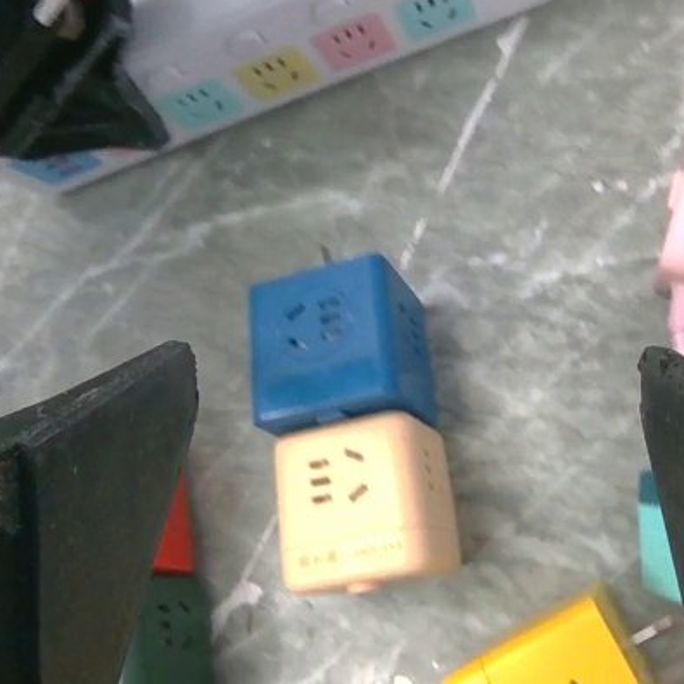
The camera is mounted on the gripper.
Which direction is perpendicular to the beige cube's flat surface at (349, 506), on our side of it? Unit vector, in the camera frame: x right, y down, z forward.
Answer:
[-0.38, -0.28, -0.88]
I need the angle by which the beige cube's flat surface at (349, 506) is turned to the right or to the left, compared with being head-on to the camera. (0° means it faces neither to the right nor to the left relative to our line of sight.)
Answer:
22° left
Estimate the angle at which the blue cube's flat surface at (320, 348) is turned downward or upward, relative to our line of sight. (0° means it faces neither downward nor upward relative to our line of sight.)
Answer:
19° up
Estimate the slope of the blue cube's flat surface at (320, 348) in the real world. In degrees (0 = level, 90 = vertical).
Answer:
7°
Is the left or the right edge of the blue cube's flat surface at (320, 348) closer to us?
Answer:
right
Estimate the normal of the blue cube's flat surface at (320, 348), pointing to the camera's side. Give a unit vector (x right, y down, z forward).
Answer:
[-0.38, -0.31, -0.87]
